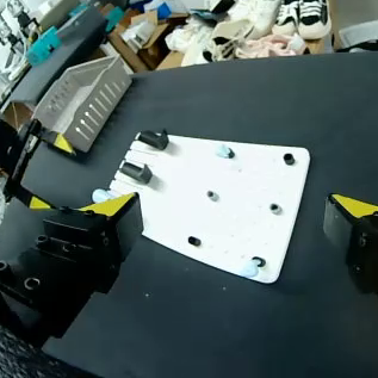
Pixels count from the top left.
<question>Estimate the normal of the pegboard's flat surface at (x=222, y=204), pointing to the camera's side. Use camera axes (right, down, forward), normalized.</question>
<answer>(-0.52, -0.38, -0.77)</answer>
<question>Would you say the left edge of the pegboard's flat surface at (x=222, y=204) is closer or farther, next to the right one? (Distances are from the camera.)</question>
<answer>Farther.</answer>
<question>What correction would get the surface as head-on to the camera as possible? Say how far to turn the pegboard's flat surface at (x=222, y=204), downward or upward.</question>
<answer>Turn it downward by 21°.</answer>
